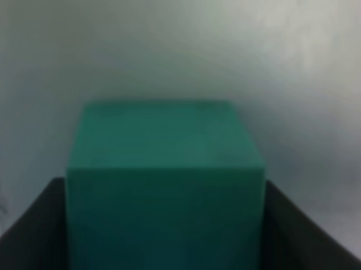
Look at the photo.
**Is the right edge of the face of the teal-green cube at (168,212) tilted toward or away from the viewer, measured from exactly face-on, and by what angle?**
away by 7°

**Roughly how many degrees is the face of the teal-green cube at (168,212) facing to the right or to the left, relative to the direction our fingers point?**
right by 5°

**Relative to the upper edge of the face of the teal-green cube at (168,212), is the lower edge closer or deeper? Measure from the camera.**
deeper

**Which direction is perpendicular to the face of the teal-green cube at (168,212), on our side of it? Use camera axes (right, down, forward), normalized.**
x=0.14, y=0.29, z=-0.95

